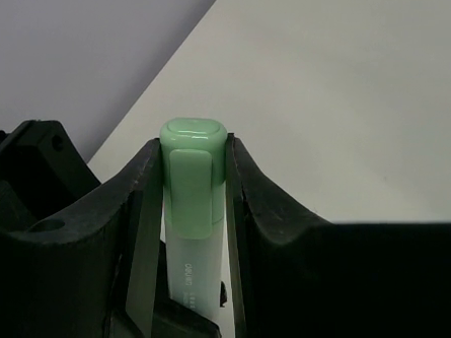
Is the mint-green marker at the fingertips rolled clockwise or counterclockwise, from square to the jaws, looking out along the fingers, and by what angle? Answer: Clockwise by 3 deg
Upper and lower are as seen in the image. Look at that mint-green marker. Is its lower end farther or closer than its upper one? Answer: Farther
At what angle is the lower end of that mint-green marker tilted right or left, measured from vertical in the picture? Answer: Left by 1 deg
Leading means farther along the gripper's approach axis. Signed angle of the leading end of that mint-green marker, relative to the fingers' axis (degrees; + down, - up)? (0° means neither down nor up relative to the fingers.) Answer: -71
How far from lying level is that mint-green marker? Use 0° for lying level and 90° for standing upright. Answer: 47 deg
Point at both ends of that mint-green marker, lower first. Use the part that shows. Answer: [193, 320] and [196, 119]
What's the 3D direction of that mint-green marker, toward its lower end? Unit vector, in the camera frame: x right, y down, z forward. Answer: [-0.05, 0.75, 0.66]
